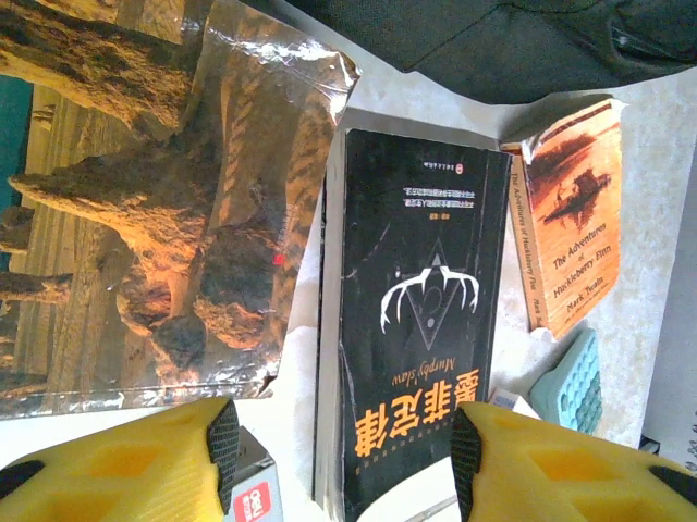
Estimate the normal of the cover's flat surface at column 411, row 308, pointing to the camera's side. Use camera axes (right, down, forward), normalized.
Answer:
x=0.62, y=0.14, z=-0.77
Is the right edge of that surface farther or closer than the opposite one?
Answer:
Farther.
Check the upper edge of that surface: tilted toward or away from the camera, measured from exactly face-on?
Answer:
Toward.
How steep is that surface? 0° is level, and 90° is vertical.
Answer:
4°.
